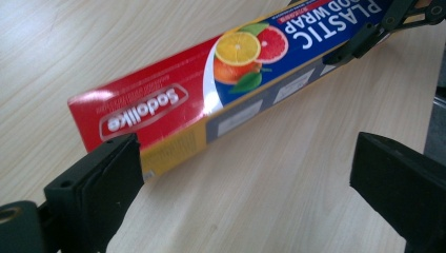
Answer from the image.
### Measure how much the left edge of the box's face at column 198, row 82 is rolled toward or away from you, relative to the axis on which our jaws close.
toward me by 3°

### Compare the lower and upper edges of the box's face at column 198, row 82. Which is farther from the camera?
the upper edge

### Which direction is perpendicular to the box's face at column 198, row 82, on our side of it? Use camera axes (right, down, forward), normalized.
[0.05, -0.27, -0.96]

